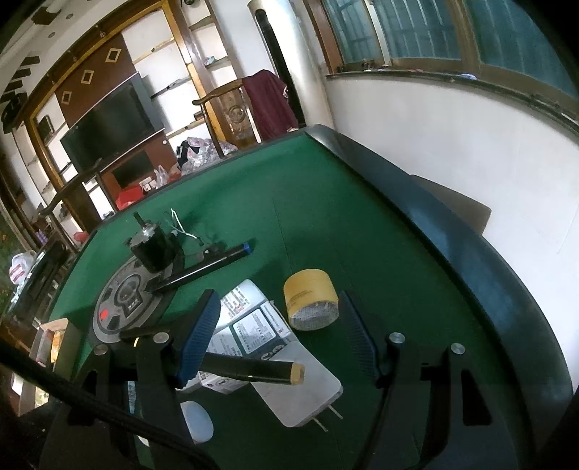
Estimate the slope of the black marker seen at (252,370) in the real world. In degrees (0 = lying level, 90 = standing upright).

5 deg

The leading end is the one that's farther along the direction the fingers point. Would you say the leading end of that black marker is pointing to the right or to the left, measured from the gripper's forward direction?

left

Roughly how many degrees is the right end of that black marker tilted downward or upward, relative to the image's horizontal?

down by 7 deg

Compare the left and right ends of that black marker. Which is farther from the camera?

left

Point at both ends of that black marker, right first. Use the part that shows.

(304,375) and (200,361)

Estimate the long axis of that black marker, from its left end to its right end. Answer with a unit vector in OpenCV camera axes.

[0.92, -0.18, -0.34]

